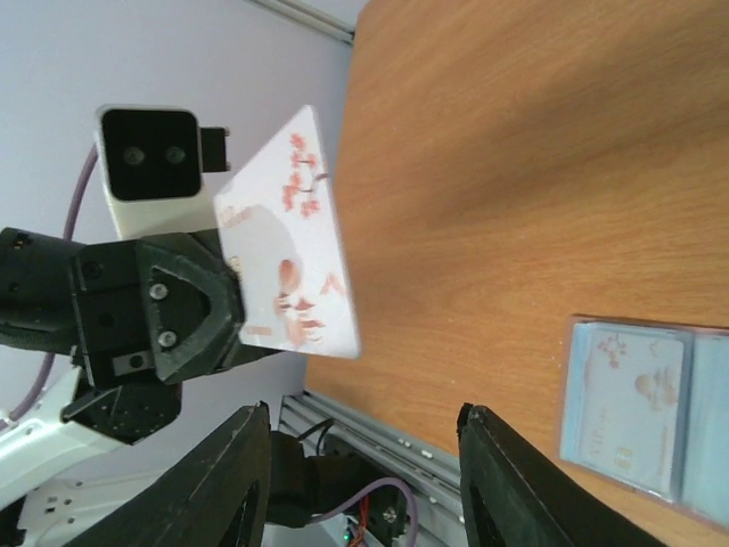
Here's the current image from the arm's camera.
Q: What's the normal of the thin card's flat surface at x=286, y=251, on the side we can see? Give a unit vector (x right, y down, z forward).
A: x=-0.82, y=0.17, z=-0.55
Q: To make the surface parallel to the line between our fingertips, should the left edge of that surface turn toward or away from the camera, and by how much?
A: turn it toward the camera by 55 degrees
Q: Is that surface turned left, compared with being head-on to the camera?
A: yes
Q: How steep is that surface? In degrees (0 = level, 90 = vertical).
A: 21 degrees
